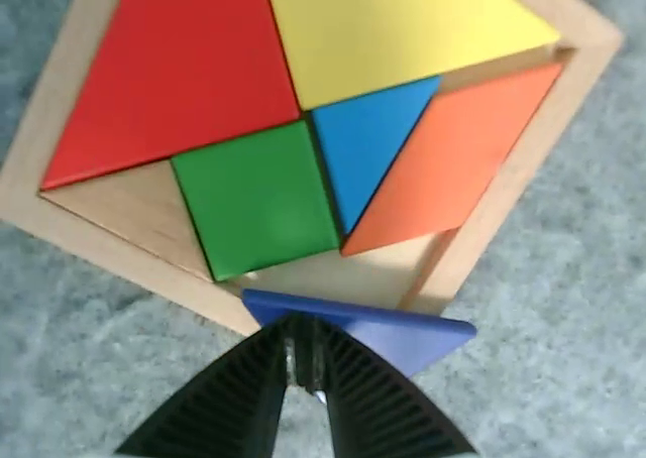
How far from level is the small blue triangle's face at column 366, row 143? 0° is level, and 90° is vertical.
1°
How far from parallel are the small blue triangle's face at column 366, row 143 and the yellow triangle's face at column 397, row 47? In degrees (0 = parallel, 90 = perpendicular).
1°
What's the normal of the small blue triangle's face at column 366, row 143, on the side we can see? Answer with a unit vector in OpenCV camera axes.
[0.07, 0.22, -0.97]
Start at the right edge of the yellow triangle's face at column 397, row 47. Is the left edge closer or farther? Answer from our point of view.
closer
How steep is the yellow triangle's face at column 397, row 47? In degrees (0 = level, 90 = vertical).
1°
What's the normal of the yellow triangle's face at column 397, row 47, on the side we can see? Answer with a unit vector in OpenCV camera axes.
[0.08, 0.20, -0.98]
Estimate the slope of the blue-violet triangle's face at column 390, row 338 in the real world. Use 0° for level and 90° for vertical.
12°
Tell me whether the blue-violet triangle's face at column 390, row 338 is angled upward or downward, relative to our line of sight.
down
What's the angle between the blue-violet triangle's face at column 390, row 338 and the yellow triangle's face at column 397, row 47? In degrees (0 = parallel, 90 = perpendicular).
13°
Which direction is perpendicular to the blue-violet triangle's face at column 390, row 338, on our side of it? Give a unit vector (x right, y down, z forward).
[-0.08, 0.37, -0.93]
